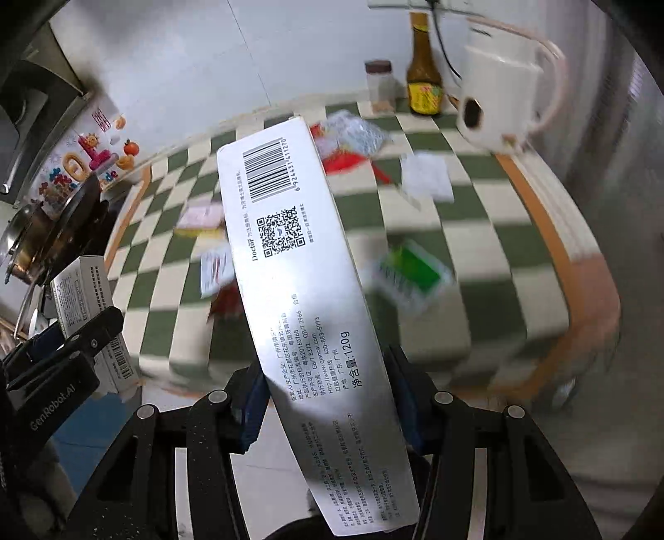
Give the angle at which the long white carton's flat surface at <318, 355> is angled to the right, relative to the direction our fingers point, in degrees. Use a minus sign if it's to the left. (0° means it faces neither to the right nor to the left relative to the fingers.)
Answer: -6
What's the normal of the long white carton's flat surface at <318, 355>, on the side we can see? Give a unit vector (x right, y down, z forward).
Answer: [-0.08, -0.16, -0.98]
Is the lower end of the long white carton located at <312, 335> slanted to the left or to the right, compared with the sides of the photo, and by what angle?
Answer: right by 17°
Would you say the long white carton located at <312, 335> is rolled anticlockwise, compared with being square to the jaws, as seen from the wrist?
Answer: yes
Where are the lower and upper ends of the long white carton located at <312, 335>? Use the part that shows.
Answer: <382, 534> and <256, 127>
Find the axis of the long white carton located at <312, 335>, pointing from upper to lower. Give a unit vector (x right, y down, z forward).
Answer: [0.29, 0.94, -0.17]
